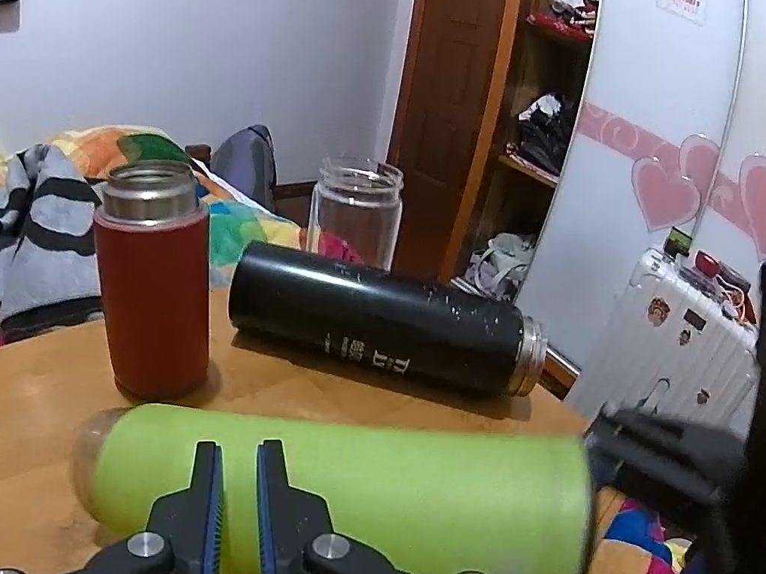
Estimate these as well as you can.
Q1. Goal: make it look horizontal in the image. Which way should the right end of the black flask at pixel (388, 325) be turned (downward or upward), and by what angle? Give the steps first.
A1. Ends: right (541, 370); left (231, 284)
Result: turn it 16° upward

